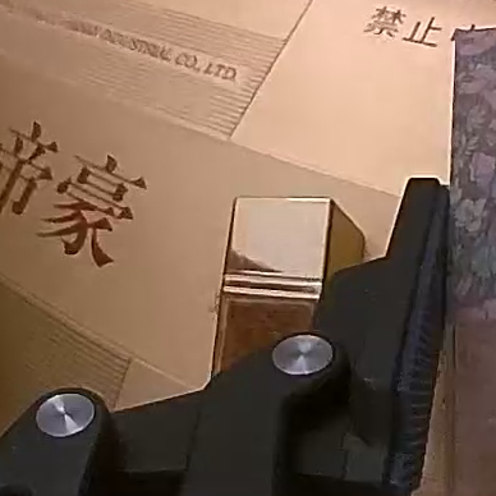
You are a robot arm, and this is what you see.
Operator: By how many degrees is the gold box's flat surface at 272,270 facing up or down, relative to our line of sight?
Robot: 20 degrees up
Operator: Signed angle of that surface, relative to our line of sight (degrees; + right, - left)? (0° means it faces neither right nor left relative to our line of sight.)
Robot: -22
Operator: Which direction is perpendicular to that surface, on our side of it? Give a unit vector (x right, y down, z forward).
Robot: (-0.38, -0.35, -0.86)
